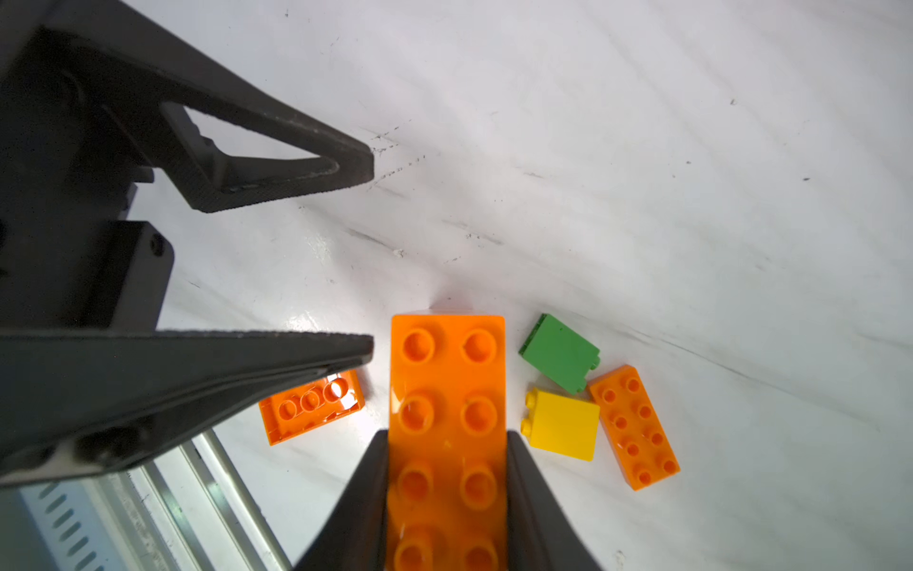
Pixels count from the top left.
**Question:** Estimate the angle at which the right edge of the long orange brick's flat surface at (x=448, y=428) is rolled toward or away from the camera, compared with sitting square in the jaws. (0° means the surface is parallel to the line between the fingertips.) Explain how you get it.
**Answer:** Normal (right, down, forward): x=0.03, y=-0.10, z=-0.99
Line between the fingertips: x=1.00, y=0.01, z=0.03
Result: 0 degrees.

